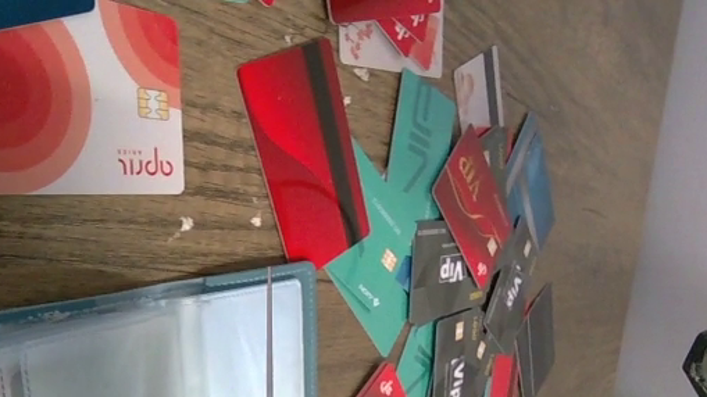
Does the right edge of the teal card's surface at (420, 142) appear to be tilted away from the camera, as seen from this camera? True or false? True.
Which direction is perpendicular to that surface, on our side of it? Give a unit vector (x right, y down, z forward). x=0.80, y=0.01, z=-0.60
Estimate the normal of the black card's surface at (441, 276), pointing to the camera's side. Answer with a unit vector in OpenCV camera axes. x=0.78, y=0.01, z=-0.63
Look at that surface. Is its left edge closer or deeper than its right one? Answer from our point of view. Closer.
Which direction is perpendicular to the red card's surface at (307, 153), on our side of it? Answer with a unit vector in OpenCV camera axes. x=0.78, y=0.00, z=-0.63
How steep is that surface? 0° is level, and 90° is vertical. 2°.
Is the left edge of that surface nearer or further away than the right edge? Nearer.
